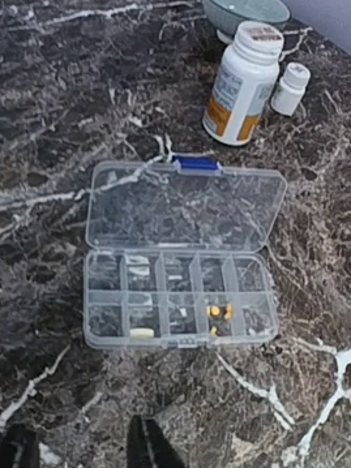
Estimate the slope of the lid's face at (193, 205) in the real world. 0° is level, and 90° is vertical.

88°

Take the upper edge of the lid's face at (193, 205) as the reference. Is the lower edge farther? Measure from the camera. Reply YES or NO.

YES

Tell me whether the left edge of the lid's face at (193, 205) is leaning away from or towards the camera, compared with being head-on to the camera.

towards

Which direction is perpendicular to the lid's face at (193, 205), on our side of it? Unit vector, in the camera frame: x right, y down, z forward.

(0.11, 0.80, -0.59)

